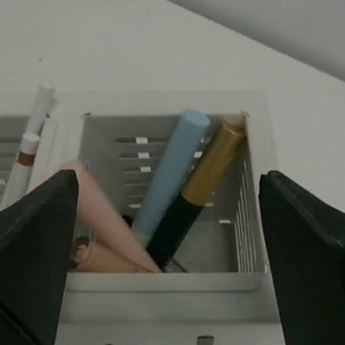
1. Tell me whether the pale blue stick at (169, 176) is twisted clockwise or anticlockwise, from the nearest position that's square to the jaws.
clockwise
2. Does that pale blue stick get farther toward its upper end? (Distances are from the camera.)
no
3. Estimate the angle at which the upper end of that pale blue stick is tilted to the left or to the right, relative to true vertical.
to the right by 29°
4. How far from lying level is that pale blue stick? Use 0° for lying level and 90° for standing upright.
53°
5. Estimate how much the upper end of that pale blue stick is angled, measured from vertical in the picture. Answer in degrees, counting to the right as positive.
26
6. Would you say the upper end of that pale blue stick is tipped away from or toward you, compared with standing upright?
away from me
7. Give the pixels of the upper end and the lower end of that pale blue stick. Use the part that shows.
(200, 111) and (137, 242)
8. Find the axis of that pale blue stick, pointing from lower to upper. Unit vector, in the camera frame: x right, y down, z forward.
[0.40, -0.81, -0.42]
